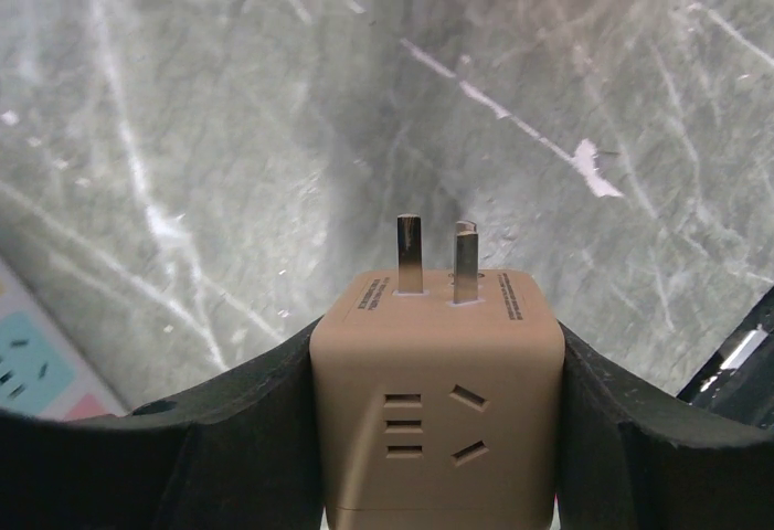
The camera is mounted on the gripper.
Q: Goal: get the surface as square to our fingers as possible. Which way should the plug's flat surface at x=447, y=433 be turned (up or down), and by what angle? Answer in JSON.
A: {"turn": "down", "degrees": 37}
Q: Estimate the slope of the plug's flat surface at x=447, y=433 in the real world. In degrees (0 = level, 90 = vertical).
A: 10°
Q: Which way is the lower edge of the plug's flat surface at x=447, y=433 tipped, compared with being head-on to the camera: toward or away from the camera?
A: Away
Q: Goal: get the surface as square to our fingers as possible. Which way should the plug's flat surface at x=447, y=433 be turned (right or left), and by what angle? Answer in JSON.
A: {"turn": "left", "degrees": 2}
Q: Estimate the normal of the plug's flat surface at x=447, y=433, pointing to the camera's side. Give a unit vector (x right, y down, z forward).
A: [-0.13, 0.23, -0.96]
